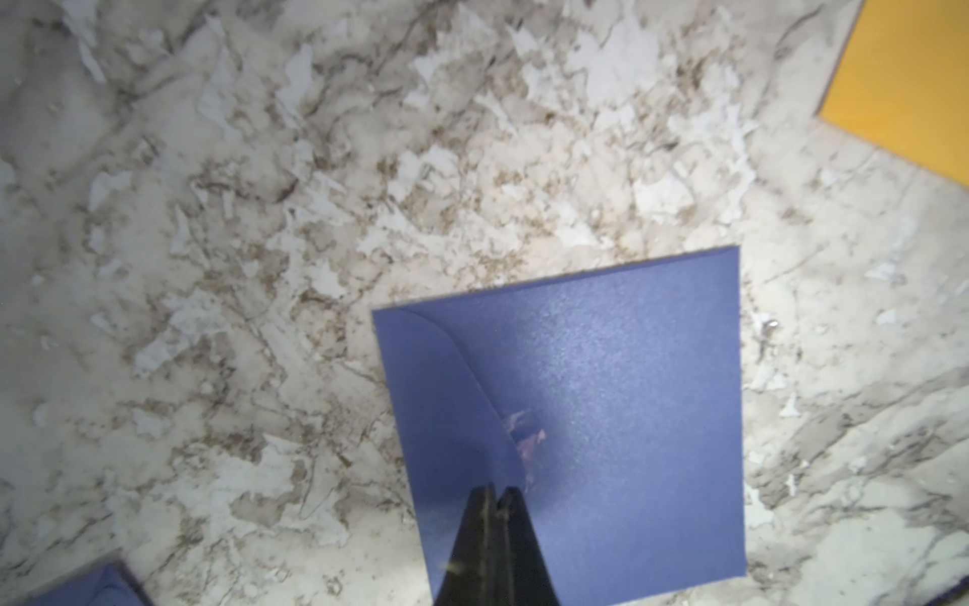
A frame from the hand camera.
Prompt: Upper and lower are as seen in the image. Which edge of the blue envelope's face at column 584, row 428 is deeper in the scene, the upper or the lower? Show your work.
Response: Normal (right, down, forward): (0.07, 0.14, -0.99)
Result: The lower edge

